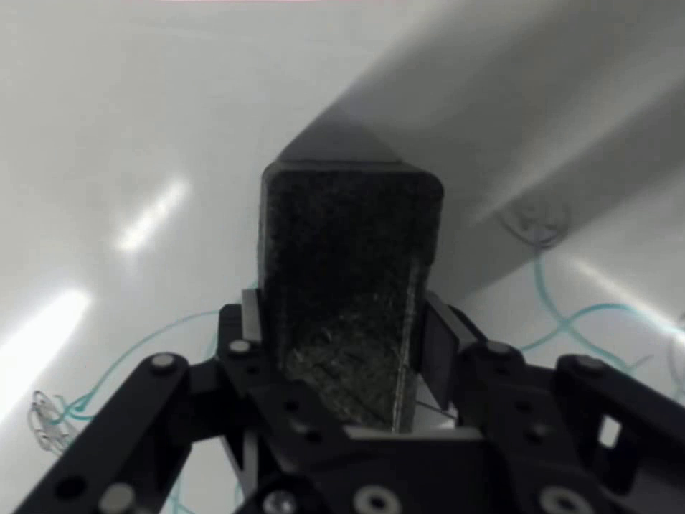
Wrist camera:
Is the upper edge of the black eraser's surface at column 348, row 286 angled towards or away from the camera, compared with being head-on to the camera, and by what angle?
18 deg towards
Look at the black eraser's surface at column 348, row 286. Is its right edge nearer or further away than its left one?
further away
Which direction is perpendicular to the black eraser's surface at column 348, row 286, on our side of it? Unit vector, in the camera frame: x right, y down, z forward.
[0.21, 0.25, -0.95]
